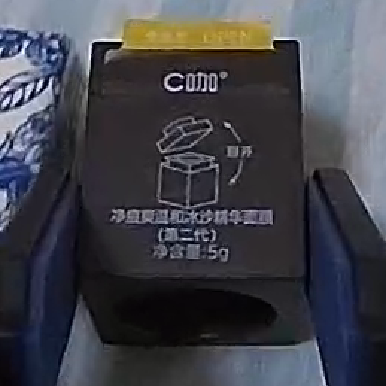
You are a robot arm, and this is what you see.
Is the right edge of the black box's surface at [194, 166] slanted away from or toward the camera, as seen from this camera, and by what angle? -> 4° toward the camera
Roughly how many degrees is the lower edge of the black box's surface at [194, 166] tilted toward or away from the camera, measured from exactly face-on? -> 28° toward the camera
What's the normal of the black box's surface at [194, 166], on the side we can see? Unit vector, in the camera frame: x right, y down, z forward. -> x=-0.07, y=-0.44, z=-0.89
